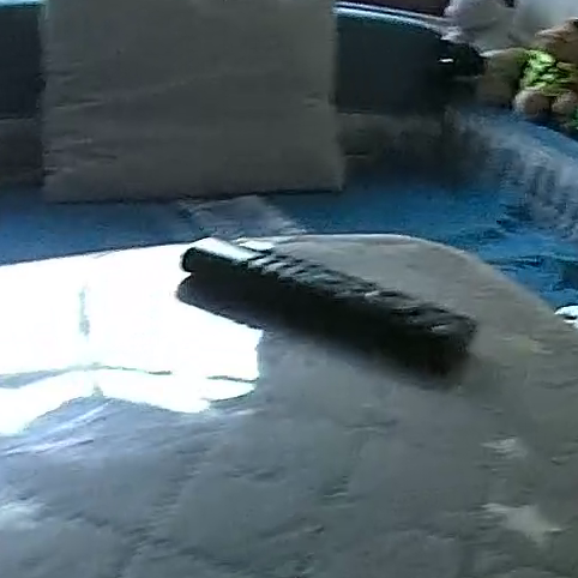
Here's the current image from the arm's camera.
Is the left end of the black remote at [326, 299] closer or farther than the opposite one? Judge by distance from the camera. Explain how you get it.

Ends: left [184, 253]; right [467, 352]
Axis, right to left (right, down, forward): [-0.87, -0.32, 0.37]
Result: farther

